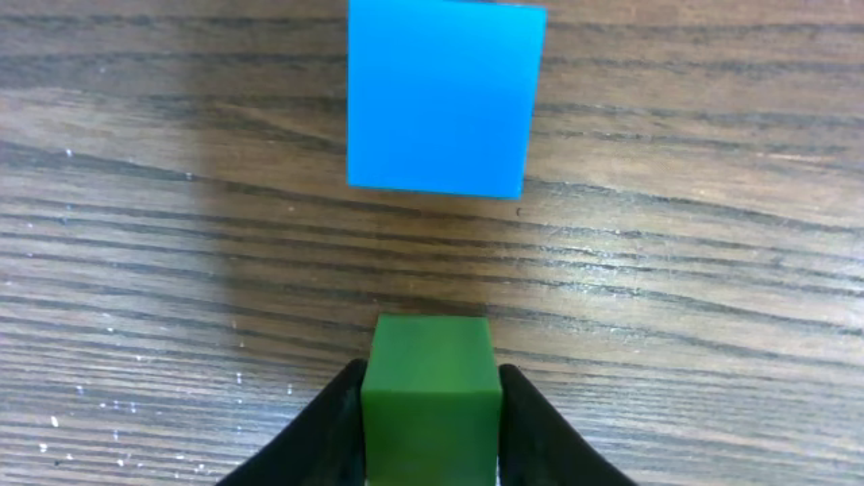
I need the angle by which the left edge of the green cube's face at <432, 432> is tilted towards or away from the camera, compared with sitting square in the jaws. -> 1 degree towards
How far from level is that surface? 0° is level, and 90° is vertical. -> 5 degrees
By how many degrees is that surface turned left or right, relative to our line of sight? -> 0 degrees
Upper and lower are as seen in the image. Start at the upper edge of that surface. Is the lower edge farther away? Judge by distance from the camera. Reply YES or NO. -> YES
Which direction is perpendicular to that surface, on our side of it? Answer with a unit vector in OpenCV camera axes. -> (0.01, 0.27, -0.96)
